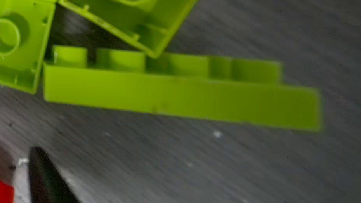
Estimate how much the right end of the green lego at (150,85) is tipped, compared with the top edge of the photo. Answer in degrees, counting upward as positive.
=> -5
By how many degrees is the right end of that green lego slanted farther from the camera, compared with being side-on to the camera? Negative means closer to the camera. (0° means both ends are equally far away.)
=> 26
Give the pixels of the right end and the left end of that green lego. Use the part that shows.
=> (320,100) and (44,76)
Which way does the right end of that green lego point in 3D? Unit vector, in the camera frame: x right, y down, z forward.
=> [0.89, 0.00, 0.46]
